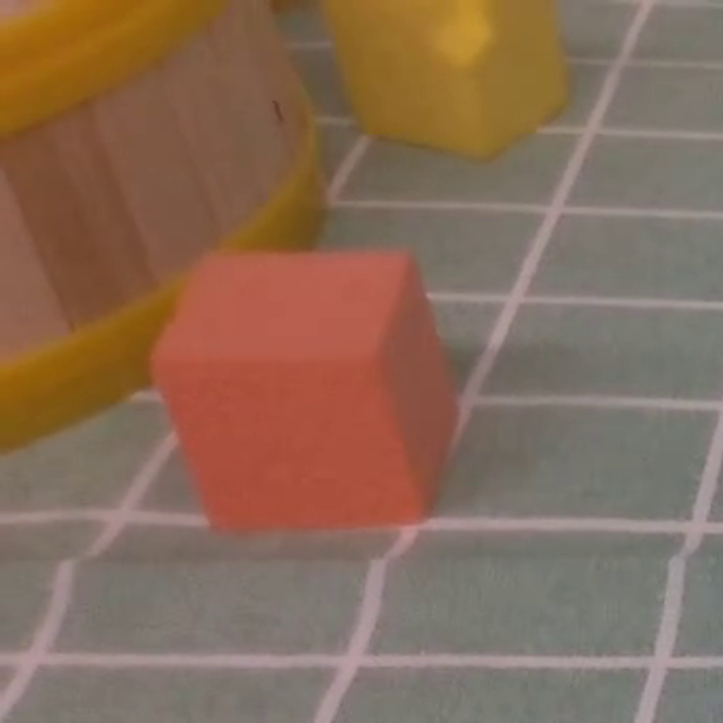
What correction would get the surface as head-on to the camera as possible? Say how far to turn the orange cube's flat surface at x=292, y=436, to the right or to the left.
Turn it 15 degrees right
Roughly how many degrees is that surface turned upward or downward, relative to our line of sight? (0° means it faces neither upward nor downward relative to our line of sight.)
35 degrees down
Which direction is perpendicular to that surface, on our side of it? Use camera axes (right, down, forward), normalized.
[-0.20, 0.53, -0.82]
